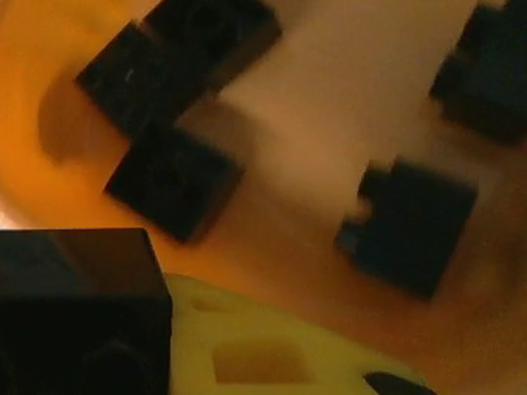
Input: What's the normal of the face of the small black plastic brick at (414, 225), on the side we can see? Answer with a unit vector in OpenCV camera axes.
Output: (-0.14, -0.11, -0.98)
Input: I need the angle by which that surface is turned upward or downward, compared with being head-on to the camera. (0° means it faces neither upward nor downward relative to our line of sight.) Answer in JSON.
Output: {"direction": "up", "degrees": 5}
